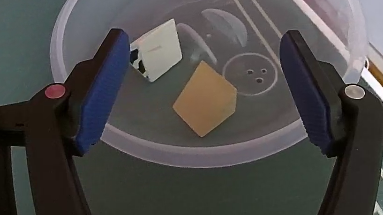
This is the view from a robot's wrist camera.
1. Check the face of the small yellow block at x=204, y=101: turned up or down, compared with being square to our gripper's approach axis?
Up.
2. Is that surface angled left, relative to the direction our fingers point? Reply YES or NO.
YES
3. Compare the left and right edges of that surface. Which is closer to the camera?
Right.
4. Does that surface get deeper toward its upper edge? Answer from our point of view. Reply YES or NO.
NO
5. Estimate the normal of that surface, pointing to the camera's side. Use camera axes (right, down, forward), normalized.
x=-0.50, y=0.16, z=-0.85
